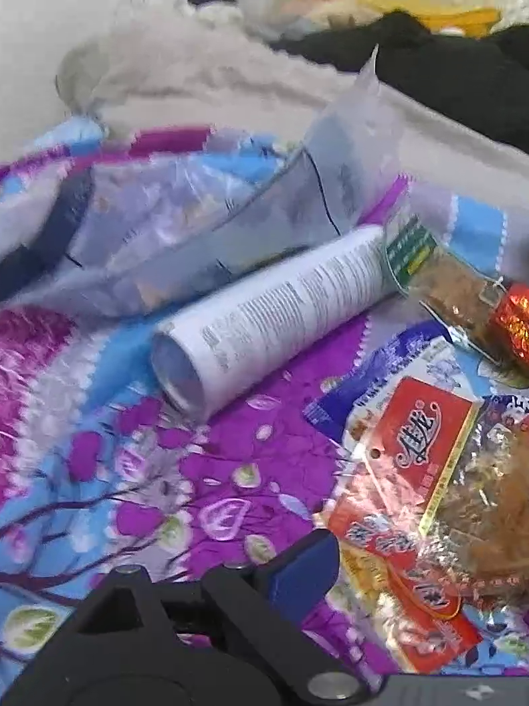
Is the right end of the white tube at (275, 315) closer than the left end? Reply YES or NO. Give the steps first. Ends: right (392, 249); left (163, 390)
Axis, left to right (right, down, forward): [0.70, -0.46, 0.54]
Result: NO
